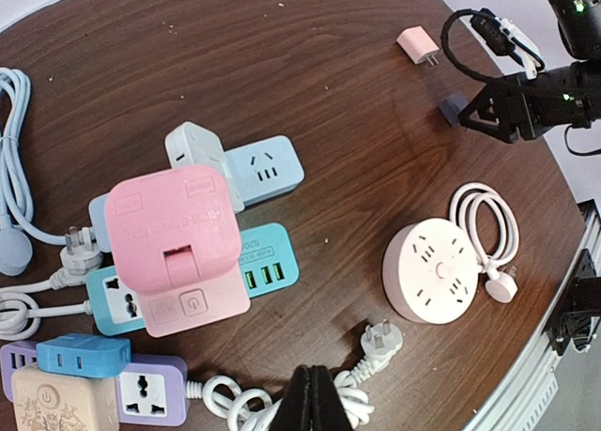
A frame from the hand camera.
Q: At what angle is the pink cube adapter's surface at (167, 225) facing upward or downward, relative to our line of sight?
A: 8° up
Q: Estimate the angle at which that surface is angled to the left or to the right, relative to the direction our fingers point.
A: 22° right
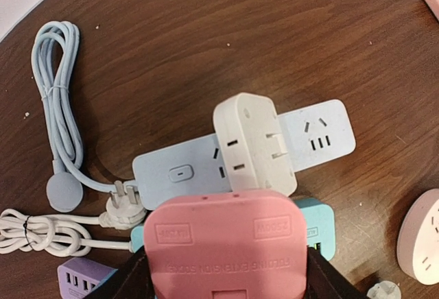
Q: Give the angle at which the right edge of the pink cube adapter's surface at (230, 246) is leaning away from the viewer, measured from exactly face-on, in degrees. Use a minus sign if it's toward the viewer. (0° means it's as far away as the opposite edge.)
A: -1
